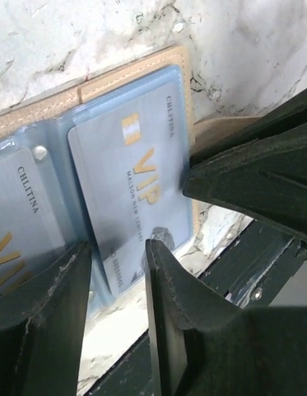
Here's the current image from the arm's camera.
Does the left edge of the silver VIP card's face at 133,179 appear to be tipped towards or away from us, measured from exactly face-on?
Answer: towards us
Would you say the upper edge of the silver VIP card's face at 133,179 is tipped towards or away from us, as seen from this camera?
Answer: towards us
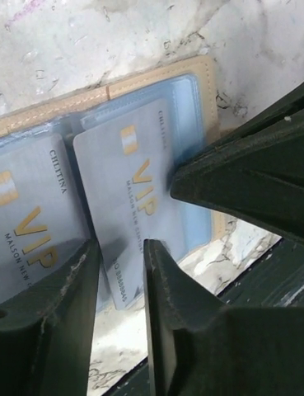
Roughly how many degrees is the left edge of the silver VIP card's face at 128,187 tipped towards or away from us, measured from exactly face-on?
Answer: towards us by 38 degrees
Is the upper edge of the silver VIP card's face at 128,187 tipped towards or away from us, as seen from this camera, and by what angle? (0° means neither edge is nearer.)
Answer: towards us by 14 degrees
